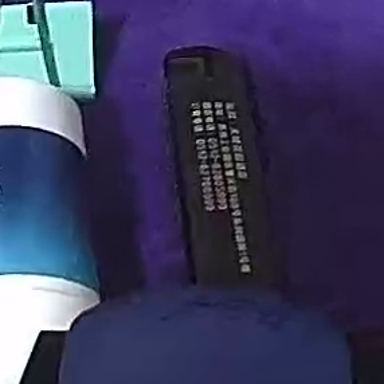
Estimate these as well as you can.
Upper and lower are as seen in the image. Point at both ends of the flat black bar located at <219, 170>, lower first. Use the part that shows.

<238, 296> and <200, 44>

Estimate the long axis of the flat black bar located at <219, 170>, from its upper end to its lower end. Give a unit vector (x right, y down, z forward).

x=0.11, y=0.86, z=-0.49

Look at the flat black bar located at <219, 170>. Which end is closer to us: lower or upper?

lower

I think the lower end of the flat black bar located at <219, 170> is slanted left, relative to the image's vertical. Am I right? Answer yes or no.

no

